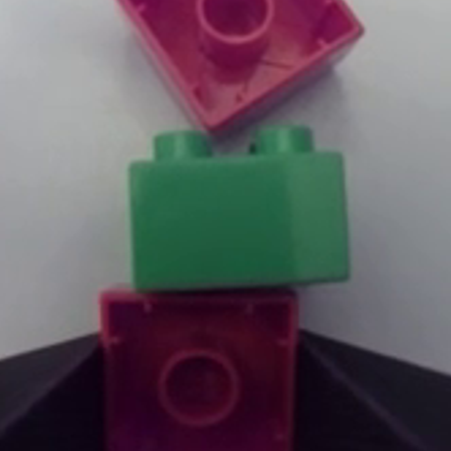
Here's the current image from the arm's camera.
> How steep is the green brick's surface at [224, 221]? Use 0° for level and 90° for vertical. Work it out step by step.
Normal (right, down, forward): [0.00, 0.02, -1.00]
Up: [0.02, 0.00, -1.00]
Result: 1 degree
